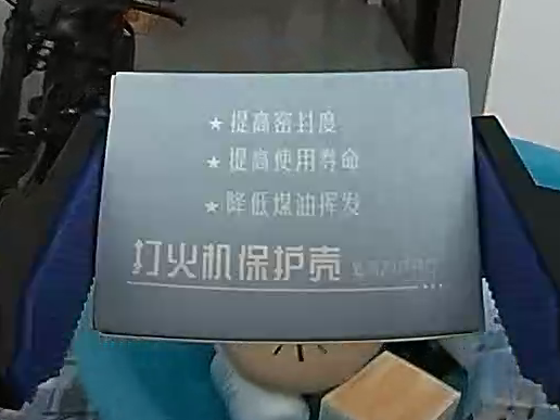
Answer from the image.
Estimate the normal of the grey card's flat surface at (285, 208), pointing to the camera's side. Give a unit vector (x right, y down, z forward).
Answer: [-0.01, -0.21, -0.98]
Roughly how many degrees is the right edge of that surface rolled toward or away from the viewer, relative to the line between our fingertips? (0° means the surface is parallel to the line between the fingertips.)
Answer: toward by 1 degree
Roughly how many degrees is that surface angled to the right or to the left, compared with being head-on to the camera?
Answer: 0 degrees
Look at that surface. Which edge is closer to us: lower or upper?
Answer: lower
